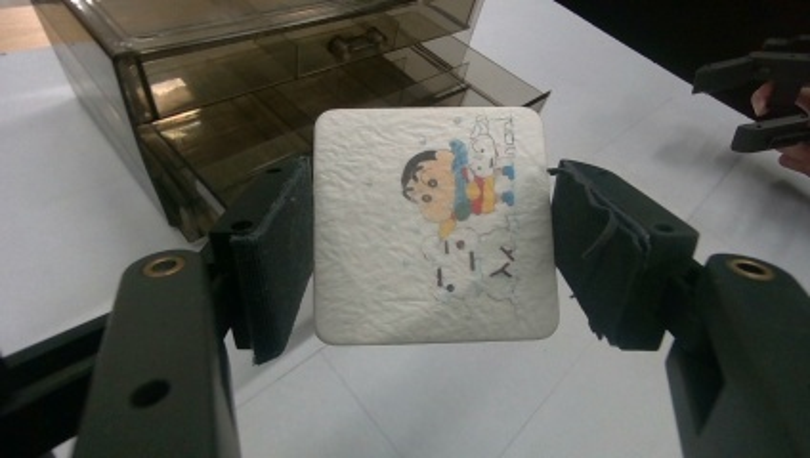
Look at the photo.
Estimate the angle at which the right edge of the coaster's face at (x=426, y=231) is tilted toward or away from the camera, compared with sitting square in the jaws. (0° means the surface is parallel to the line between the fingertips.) Away from the camera by 1 degree
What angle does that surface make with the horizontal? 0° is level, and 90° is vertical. 30 degrees
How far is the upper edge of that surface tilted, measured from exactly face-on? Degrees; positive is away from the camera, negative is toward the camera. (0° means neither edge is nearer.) 11
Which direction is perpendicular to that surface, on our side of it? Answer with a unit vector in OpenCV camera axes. (0.02, -0.19, -0.98)
